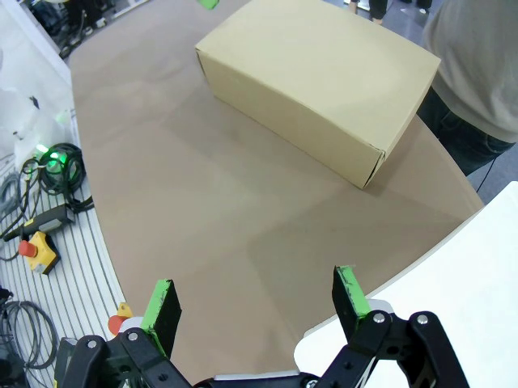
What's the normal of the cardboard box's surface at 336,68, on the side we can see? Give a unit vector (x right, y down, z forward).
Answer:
x=-0.16, y=-0.31, z=-0.94
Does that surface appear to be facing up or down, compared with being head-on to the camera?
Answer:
Up
